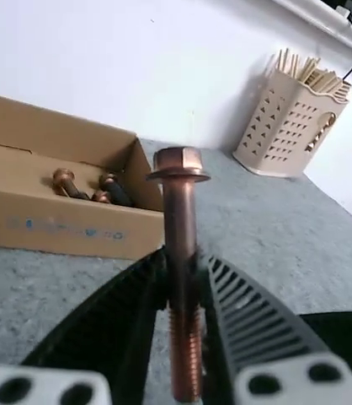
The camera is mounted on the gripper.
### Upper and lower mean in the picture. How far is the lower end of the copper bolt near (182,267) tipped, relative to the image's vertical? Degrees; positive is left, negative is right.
-3

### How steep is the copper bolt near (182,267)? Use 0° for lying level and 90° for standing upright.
51°

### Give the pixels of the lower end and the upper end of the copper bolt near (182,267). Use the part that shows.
(189,403) and (176,147)

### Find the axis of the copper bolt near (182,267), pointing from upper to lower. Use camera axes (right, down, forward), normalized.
[0.05, 1.00, -0.01]

